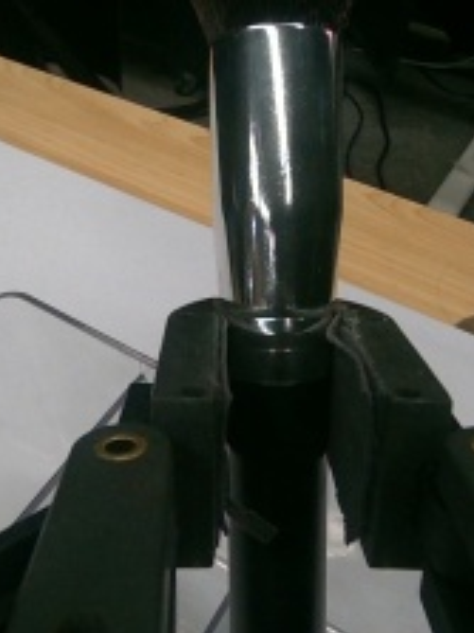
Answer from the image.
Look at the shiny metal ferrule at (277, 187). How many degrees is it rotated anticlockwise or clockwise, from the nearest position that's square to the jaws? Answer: Anticlockwise by 2°.
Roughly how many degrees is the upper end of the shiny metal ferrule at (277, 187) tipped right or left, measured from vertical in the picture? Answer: Left by 1°.
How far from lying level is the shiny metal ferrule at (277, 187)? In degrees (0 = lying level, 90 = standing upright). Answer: 47°.
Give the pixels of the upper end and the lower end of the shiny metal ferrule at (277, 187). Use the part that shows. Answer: (273, 25) and (280, 333)
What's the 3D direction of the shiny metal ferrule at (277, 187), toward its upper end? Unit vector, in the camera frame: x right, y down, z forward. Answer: (-0.03, -0.99, -0.12)
